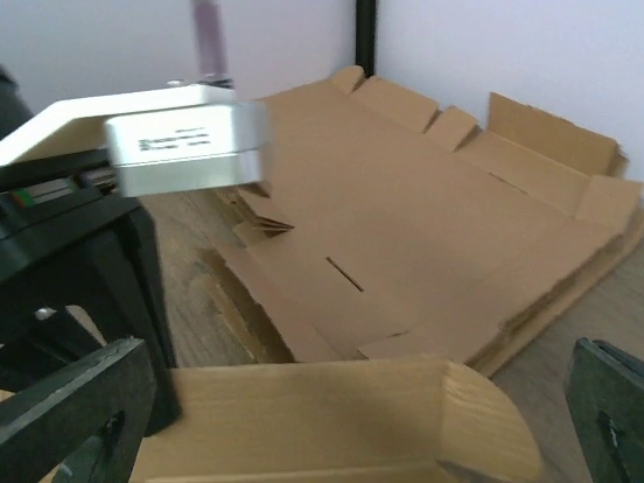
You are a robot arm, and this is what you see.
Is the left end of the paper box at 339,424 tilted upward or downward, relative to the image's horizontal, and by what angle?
Down by 2 degrees
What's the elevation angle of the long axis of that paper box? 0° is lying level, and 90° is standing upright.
0 degrees
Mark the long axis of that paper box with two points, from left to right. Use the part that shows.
140,430 and 533,417
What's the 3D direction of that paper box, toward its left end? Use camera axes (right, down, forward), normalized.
(-1.00, 0.01, 0.02)
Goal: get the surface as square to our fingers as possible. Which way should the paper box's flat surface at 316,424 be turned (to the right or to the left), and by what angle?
Turn it left by 5 degrees
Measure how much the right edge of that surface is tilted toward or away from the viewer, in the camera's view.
0 degrees
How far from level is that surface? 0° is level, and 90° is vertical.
63 degrees
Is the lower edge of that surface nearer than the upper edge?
Nope
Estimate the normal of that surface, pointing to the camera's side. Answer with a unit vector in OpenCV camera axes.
(0.01, 0.28, -0.96)
